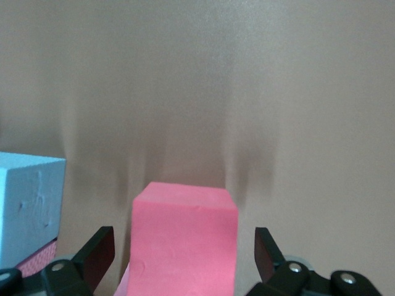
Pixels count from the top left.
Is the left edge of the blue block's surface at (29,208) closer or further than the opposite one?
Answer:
Closer.
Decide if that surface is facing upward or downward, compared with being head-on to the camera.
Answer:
Down.
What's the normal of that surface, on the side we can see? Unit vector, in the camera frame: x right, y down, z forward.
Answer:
x=0.99, y=0.13, z=-0.01
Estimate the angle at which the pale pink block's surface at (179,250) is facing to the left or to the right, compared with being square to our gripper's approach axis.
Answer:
2° right.
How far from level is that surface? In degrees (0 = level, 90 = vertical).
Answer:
2°.
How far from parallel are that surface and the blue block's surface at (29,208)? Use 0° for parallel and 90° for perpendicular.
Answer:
88°.
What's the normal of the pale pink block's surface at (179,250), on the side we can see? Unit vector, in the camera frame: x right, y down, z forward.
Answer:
x=0.02, y=0.00, z=-1.00
